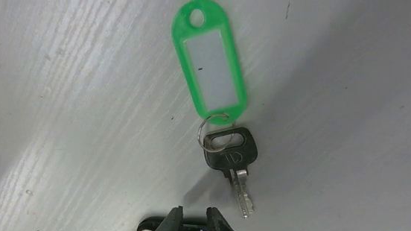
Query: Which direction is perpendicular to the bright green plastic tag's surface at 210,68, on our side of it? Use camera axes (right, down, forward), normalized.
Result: [-0.04, 0.32, -0.95]
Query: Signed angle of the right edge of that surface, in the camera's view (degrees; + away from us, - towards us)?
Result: -2
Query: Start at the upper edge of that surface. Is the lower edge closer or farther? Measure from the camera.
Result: Farther
